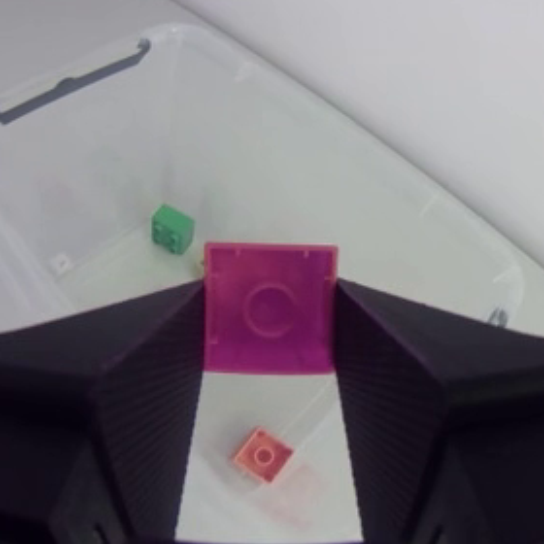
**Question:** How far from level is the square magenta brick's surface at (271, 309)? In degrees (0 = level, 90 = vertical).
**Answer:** 35 degrees

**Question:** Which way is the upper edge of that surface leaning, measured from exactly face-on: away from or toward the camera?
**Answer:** toward the camera

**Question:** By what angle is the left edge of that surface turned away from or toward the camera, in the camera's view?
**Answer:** toward the camera by 1 degree

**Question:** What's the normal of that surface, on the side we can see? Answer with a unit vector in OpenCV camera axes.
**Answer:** x=0.01, y=0.07, z=-1.00

